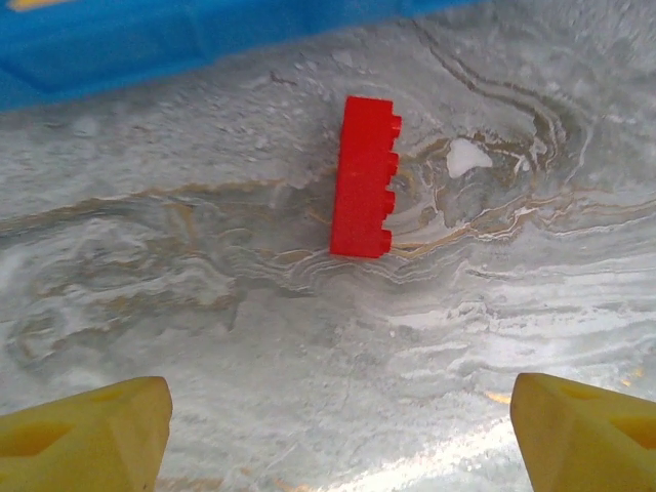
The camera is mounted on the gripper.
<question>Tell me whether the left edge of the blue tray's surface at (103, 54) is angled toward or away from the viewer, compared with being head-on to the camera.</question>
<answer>Toward.</answer>
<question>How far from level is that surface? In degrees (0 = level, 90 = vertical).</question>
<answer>90°.</answer>
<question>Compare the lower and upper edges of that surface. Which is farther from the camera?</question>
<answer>Lower.</answer>
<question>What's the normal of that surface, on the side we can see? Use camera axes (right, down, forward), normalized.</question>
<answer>(0.27, 0.96, -0.08)</answer>
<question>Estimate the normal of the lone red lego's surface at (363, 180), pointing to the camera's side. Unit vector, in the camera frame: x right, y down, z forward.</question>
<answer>(-0.01, -0.10, -0.99)</answer>
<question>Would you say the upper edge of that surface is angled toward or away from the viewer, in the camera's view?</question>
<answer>Away.</answer>
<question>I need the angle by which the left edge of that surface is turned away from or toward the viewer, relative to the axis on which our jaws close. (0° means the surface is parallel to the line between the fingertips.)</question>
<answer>1° toward.</answer>
